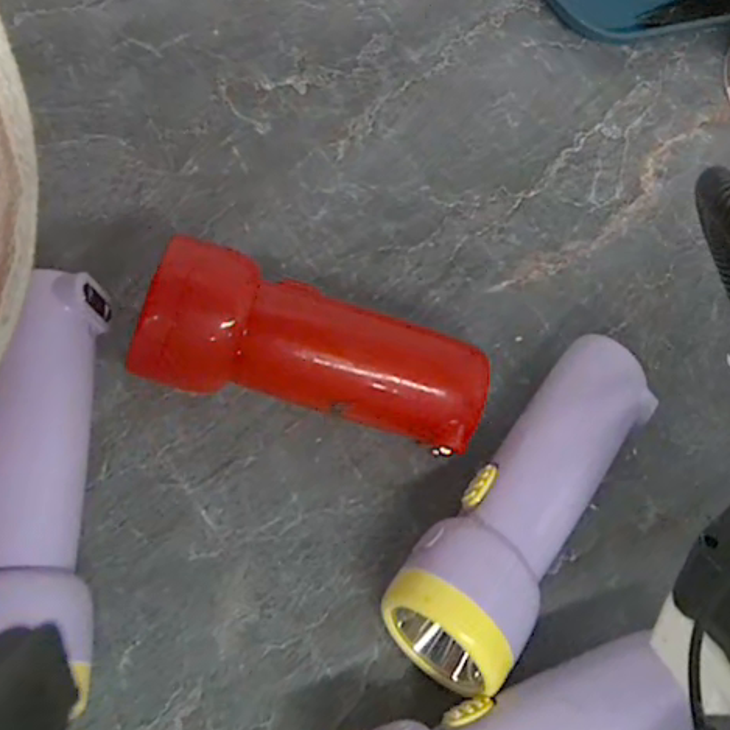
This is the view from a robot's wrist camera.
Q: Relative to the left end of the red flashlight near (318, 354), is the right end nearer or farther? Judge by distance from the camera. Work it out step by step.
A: Ends: right (484, 406); left (144, 299)
Axis, left to right (right, down, forward): (0.94, 0.29, 0.19)
Result: Farther.
